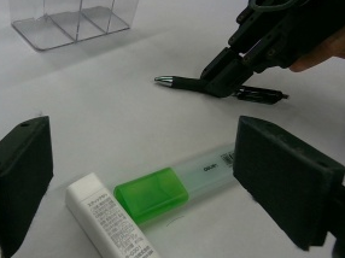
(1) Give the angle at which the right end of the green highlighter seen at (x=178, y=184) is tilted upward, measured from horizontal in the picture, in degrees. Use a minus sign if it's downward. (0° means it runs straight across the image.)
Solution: 23
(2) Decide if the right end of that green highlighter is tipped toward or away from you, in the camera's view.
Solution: away
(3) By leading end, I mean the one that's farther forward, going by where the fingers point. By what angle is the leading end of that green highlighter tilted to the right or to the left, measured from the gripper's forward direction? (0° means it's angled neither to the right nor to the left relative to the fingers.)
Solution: right by 60 deg
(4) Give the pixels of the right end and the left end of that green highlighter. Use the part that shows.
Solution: (x=240, y=157) and (x=119, y=209)
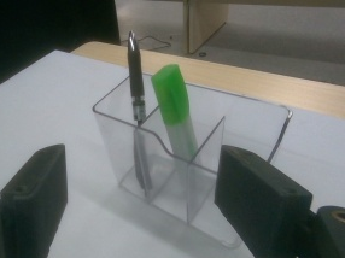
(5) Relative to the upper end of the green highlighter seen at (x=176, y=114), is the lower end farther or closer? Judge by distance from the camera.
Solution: farther
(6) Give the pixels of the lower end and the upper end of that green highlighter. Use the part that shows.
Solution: (x=186, y=161) and (x=165, y=65)
